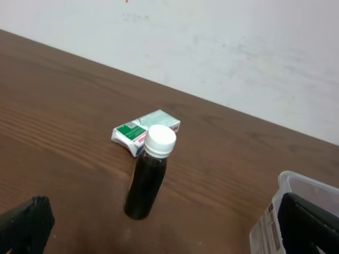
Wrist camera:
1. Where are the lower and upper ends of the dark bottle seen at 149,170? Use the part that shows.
134,219 and 164,125
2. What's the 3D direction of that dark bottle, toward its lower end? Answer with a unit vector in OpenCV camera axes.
[-0.29, 0.87, 0.41]
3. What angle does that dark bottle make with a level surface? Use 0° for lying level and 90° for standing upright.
82 degrees
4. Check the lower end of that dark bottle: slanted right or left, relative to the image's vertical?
left
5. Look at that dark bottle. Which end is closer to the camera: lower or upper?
upper
